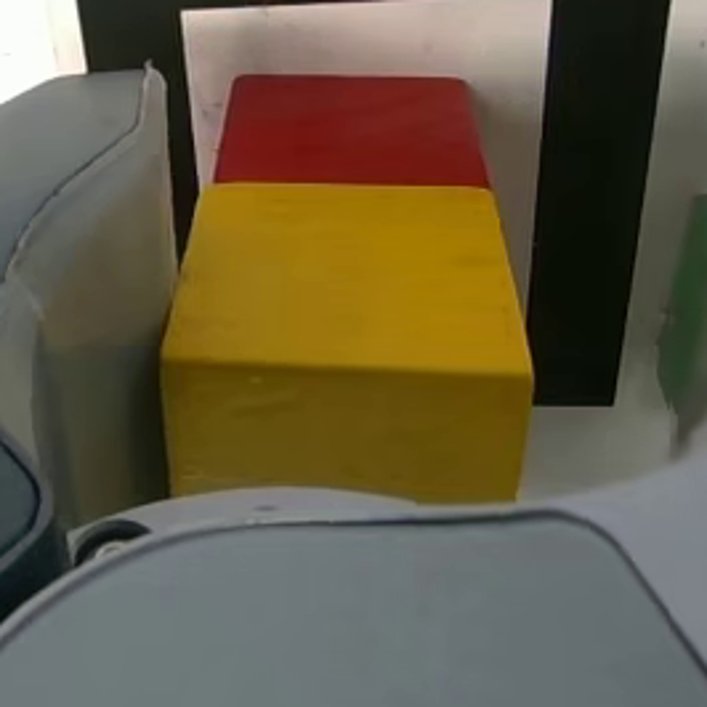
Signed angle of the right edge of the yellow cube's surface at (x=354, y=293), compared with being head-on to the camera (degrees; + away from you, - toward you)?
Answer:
3
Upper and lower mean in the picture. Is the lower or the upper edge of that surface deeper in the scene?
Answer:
the upper edge
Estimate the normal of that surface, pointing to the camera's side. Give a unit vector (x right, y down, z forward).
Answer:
[0.04, -0.75, -0.66]
